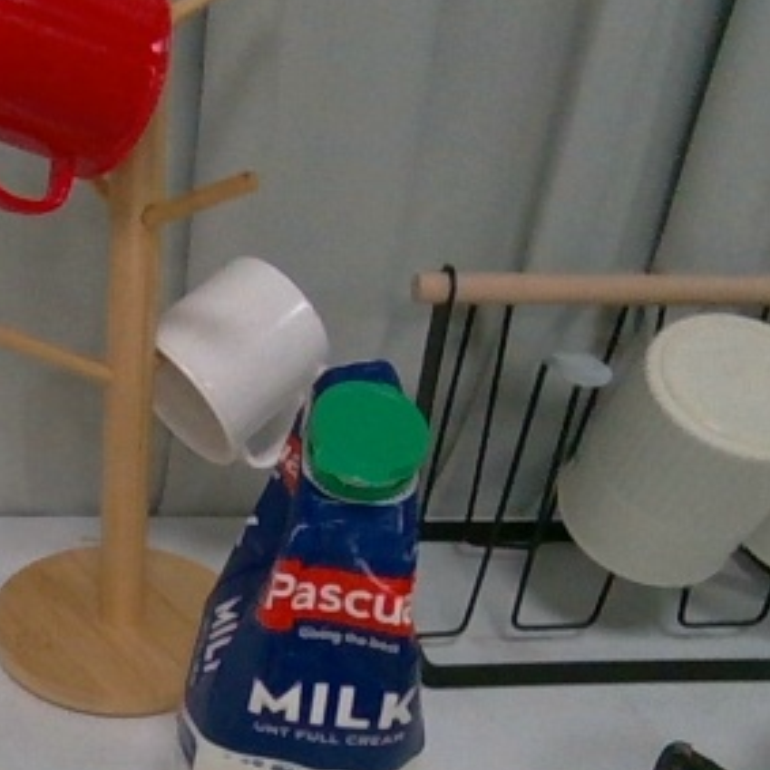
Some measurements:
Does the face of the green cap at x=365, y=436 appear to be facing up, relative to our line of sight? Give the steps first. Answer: Normal (right, down, forward): (0.09, -0.60, -0.79)
Result: Yep.
